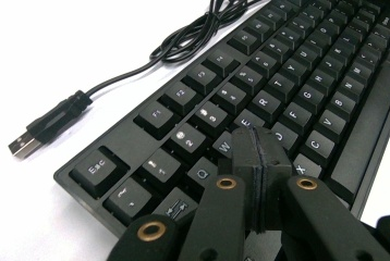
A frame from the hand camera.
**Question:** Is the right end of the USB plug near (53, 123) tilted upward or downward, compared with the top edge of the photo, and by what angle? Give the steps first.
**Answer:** Ends: right (87, 95); left (13, 154)
Result: upward by 39 degrees

